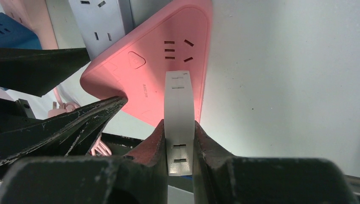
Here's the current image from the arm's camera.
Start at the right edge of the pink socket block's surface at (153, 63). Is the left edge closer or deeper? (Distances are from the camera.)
deeper
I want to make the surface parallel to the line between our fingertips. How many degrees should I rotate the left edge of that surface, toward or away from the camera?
turn it 5 degrees toward the camera
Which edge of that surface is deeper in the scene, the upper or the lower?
lower
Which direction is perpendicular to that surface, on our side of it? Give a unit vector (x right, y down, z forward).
(-0.10, 0.68, -0.73)
